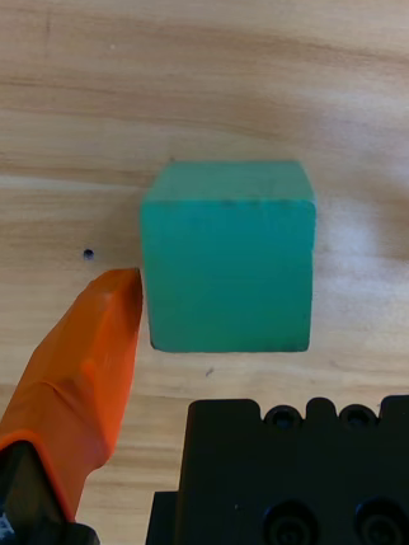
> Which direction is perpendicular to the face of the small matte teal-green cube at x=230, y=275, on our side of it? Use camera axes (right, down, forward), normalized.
[-0.08, 0.40, -0.91]
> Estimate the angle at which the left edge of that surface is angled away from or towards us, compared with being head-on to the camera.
2° away from us
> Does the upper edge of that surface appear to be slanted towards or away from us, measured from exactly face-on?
towards us
